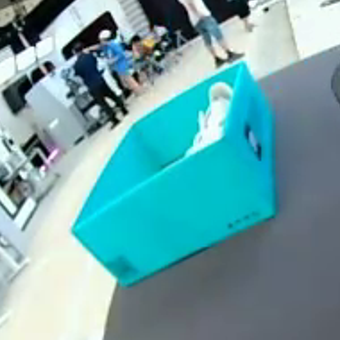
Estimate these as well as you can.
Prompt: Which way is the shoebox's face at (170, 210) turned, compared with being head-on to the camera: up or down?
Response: Down

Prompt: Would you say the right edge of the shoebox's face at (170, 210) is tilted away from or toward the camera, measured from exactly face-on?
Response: Toward the camera

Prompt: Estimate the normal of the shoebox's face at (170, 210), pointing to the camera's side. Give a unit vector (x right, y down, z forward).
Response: x=-0.18, y=0.54, z=-0.83

